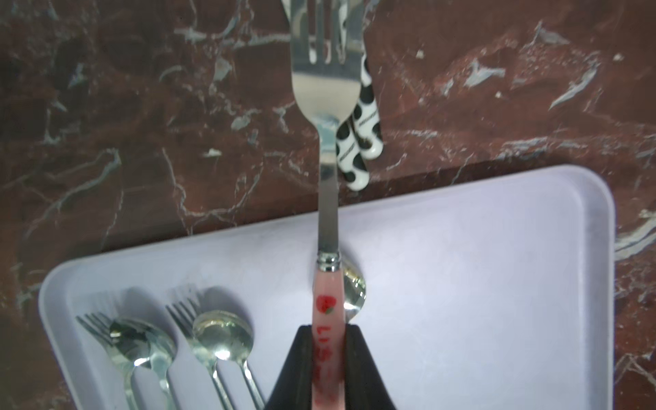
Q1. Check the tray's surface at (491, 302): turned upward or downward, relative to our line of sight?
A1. Down.

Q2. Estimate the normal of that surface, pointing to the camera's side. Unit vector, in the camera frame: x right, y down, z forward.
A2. [-0.01, 0.17, -0.99]

